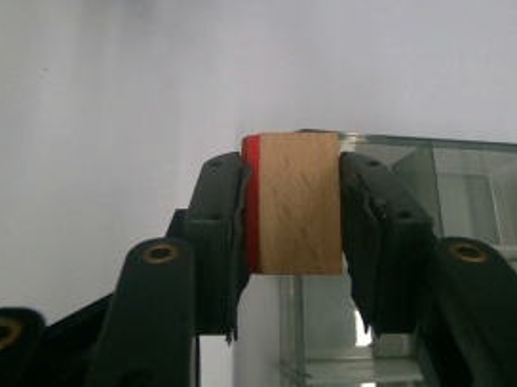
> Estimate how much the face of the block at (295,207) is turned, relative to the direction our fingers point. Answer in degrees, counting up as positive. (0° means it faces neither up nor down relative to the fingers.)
32
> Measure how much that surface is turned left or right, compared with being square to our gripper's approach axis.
1 deg left.
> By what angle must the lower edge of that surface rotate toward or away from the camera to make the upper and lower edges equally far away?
Turn it 7 deg away from the camera.
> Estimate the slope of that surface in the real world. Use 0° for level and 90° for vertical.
11 deg.
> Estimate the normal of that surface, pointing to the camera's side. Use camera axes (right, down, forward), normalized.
x=0.00, y=-0.16, z=-0.99
